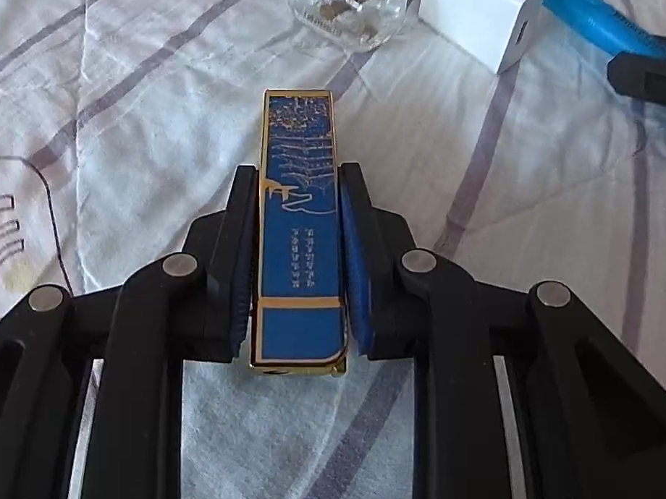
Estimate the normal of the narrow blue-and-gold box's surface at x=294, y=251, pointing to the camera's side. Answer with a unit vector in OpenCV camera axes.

[0.08, -0.48, -0.87]

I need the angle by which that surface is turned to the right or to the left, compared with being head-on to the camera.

1° to the right

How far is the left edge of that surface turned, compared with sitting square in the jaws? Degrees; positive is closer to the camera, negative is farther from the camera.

0

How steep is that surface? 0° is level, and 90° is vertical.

5°

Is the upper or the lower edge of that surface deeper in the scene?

the upper edge

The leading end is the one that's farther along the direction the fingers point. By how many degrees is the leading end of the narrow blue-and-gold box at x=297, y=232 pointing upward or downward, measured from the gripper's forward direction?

22° upward

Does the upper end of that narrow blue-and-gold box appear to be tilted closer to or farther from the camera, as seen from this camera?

farther from the camera

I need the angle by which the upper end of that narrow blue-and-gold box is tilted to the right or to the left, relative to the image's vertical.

2° to the right

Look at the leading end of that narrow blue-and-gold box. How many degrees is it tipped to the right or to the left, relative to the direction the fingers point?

3° to the right

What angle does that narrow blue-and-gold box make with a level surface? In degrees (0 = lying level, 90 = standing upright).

5°

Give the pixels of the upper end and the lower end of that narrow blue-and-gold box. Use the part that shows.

x=302, y=90 and x=291, y=373

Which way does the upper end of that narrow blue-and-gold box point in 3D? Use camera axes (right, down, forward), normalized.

[-0.02, -0.88, 0.48]

